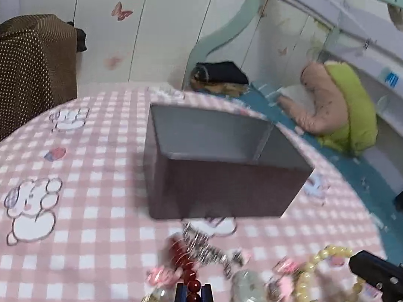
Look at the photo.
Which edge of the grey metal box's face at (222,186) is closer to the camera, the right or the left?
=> left
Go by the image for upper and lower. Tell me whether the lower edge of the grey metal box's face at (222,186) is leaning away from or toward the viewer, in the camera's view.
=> away
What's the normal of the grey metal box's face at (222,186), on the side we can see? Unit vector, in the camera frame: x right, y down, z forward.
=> [0.23, 0.57, -0.79]
